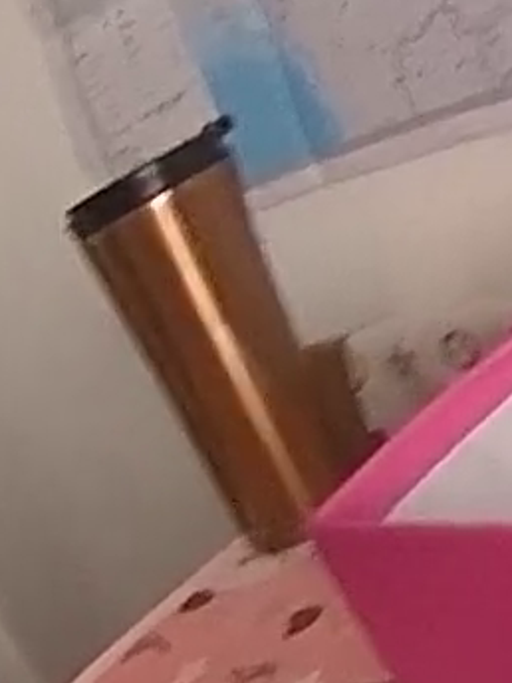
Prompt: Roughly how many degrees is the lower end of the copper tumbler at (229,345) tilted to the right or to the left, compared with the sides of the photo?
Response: 26° to the right

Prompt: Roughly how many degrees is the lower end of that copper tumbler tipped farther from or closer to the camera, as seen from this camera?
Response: 15° farther from the camera

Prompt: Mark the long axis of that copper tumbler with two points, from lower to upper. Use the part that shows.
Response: (324,528) and (142,160)

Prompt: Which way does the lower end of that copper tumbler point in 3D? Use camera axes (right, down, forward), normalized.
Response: [0.45, 0.85, 0.25]

